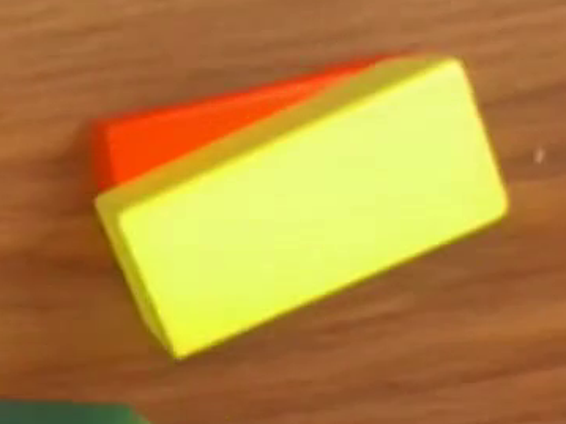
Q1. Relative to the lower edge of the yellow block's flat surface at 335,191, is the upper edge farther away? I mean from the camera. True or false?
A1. False.

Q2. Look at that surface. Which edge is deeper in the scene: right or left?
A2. The right edge.

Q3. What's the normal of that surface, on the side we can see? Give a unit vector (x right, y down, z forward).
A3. [0.27, 0.17, -0.95]

